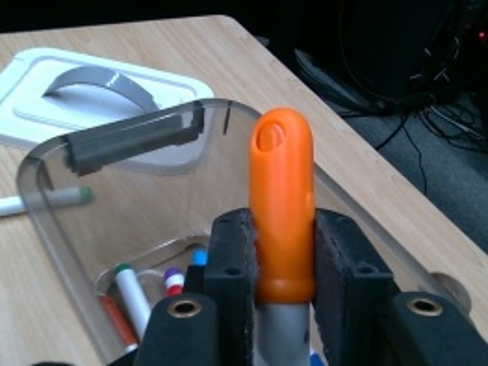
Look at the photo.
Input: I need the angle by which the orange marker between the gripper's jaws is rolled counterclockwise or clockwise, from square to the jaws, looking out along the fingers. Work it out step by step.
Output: Ends: upper (278, 108); lower (289, 303)
Axis, lower to upper (right, down, forward): x=-0.04, y=-0.97, z=0.22
Fingers: x=0.00, y=-0.23, z=0.97
Result: Counterclockwise by 3 degrees.
